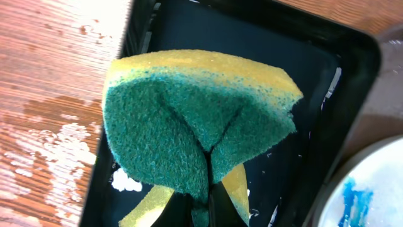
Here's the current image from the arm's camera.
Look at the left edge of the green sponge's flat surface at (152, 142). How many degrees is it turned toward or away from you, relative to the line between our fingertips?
5 degrees toward
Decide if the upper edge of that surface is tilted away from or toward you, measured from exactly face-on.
Toward
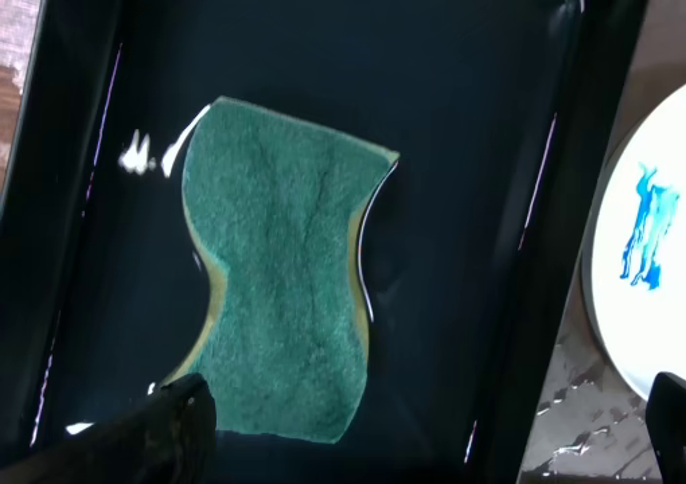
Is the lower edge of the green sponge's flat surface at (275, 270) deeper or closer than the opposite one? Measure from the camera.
Deeper
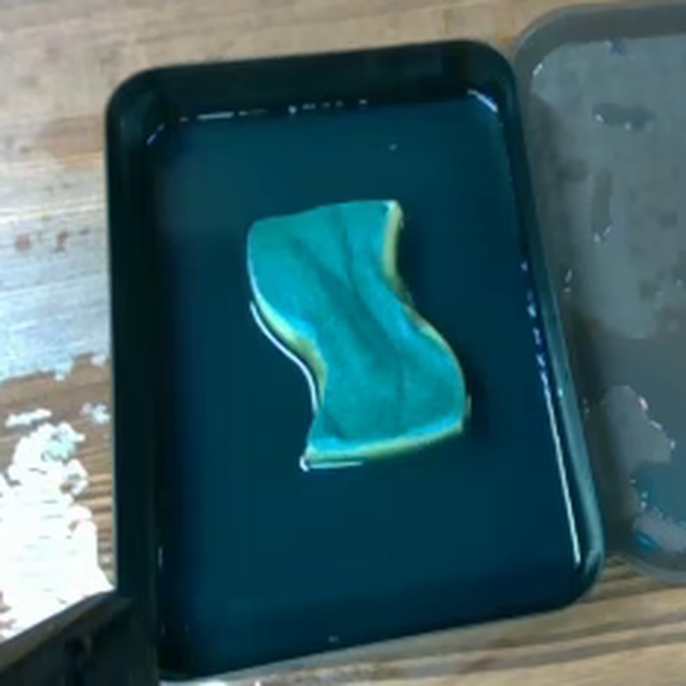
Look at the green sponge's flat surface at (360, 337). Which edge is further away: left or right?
Left
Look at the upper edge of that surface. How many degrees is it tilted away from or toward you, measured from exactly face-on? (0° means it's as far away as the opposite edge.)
19 degrees away
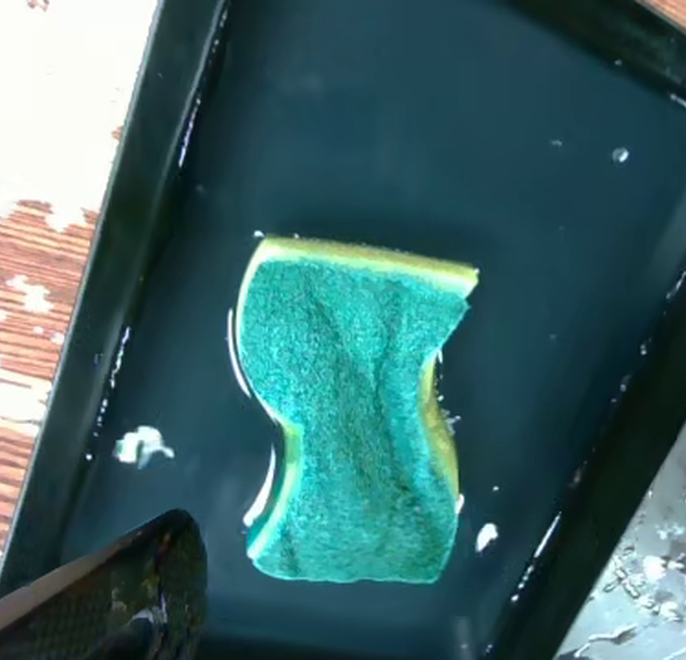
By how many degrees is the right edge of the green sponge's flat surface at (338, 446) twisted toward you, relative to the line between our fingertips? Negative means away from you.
-17
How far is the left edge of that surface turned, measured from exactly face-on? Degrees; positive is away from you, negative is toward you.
-3
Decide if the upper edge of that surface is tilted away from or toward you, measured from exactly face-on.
Toward
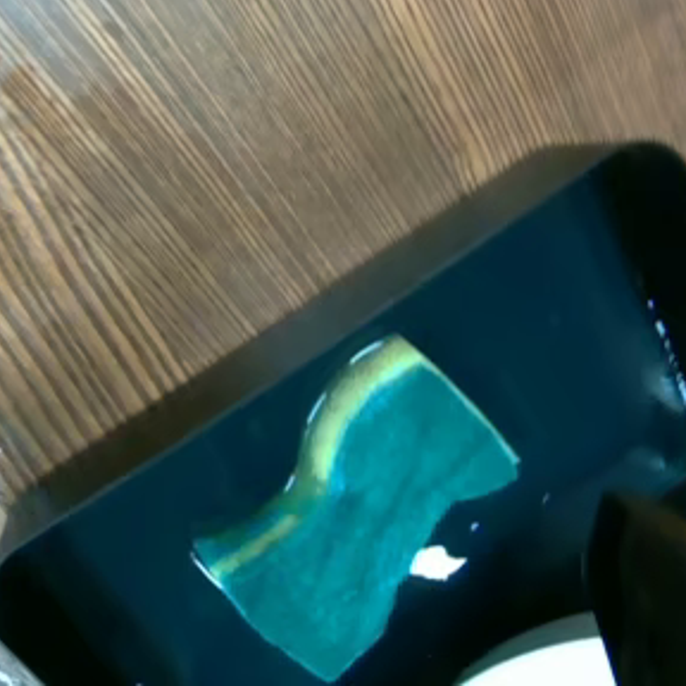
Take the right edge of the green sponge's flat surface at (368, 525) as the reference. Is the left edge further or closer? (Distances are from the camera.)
Closer
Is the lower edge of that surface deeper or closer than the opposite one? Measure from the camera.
Deeper
